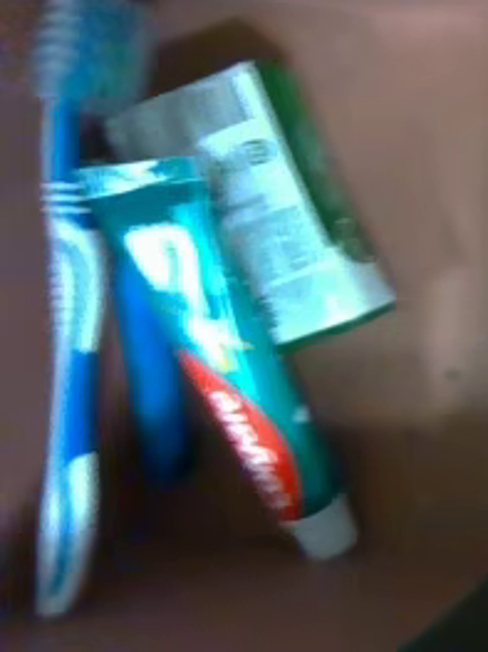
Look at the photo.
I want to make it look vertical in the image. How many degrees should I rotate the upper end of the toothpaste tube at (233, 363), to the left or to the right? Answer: turn it 30 deg to the right
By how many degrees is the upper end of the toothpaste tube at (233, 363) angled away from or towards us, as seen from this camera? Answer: 23 deg towards us
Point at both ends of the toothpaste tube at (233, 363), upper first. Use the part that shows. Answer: (118, 159) and (341, 553)
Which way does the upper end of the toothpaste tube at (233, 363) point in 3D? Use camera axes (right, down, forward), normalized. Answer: (-0.41, -0.85, -0.35)
